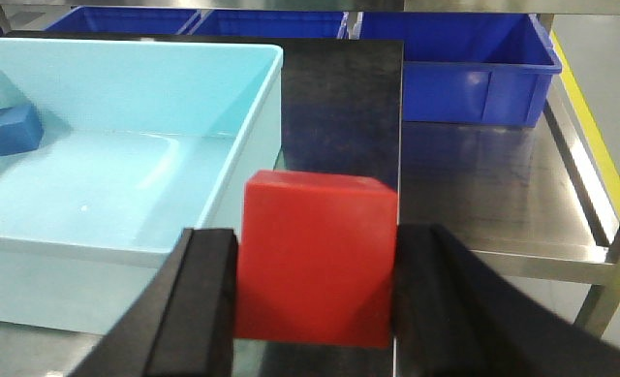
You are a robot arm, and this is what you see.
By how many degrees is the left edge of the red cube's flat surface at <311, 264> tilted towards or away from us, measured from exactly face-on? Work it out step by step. Normal (right, down, forward): x=0.04, y=0.30, z=-0.95
Result: 3 deg towards us
